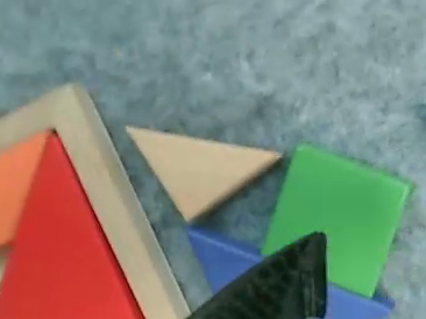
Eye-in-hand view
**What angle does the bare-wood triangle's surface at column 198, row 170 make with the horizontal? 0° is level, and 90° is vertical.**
3°.

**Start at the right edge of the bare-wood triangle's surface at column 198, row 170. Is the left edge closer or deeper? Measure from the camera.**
Deeper.

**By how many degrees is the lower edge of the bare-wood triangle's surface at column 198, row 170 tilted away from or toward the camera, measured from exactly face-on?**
2° away from the camera.

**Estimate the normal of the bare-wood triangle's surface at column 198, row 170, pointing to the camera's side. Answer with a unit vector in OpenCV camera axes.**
[-0.36, 0.01, -0.93]

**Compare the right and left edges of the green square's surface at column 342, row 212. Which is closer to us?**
The right edge.

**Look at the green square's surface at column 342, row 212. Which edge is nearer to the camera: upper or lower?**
The upper edge.

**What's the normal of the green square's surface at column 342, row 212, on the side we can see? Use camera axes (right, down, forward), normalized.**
[-0.37, 0.07, -0.93]

